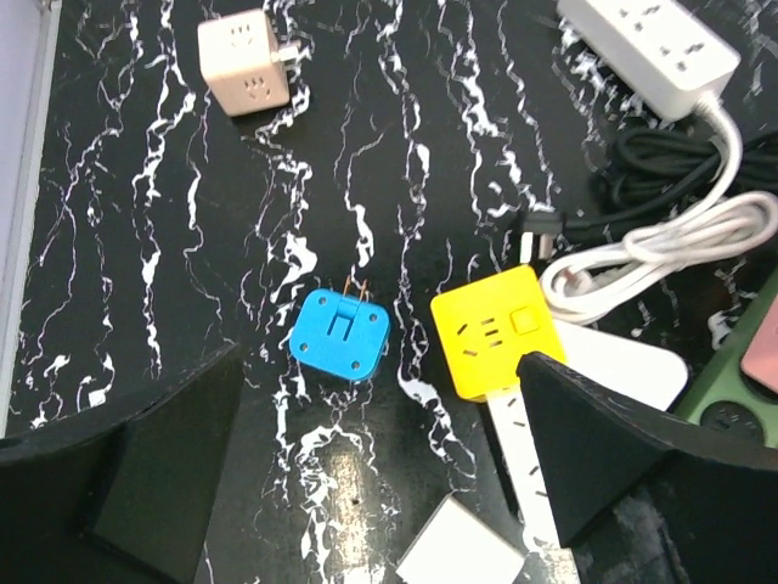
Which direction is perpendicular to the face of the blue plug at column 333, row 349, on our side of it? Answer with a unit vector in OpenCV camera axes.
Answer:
x=-0.10, y=-0.29, z=-0.95
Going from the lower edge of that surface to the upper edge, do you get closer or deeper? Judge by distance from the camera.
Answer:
deeper
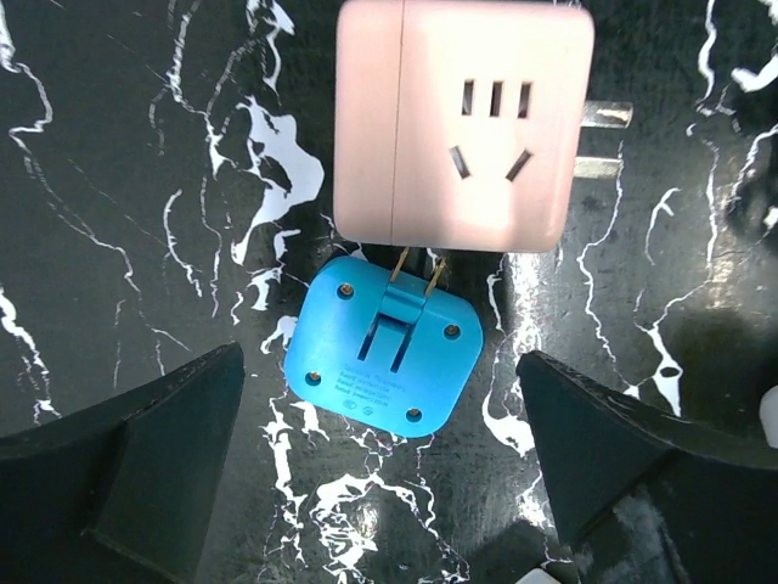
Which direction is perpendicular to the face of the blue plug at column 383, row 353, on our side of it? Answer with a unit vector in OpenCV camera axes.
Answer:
x=-0.05, y=0.28, z=-0.96
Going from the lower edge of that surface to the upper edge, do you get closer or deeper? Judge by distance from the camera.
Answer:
closer
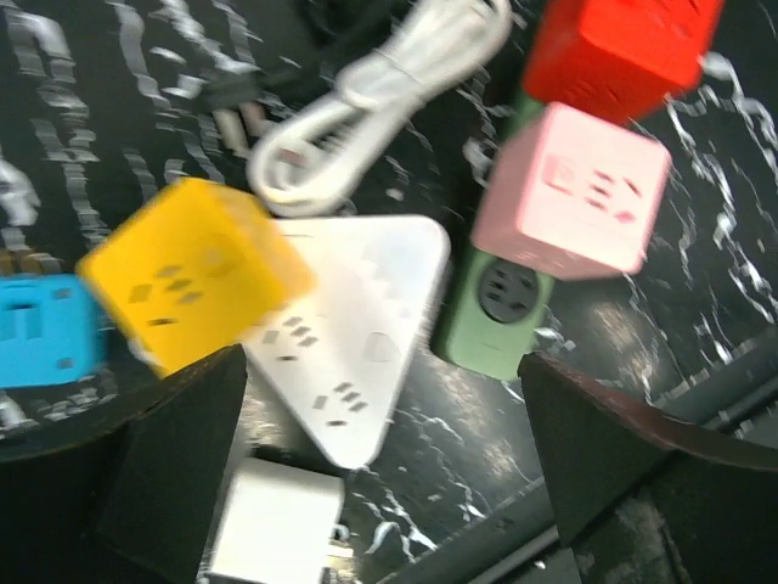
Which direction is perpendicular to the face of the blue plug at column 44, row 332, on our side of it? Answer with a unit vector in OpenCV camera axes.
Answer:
x=0.14, y=-0.04, z=-0.99
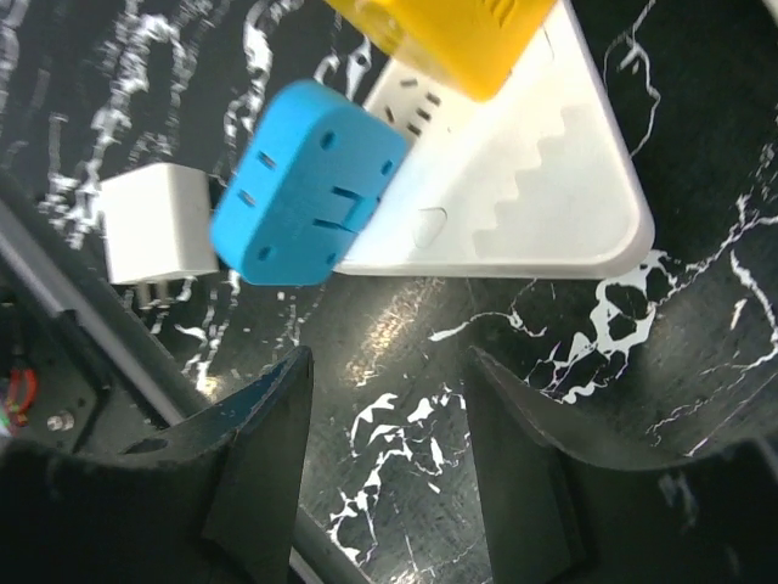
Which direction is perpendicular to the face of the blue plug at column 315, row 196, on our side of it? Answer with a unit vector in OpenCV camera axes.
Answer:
x=0.71, y=0.59, z=-0.38
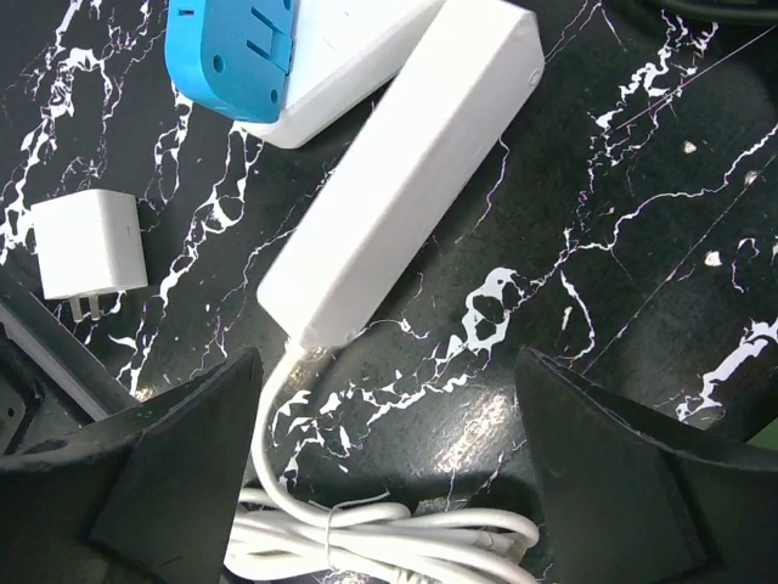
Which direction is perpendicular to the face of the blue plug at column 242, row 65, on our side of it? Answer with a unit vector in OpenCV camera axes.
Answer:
x=0.90, y=0.20, z=-0.39
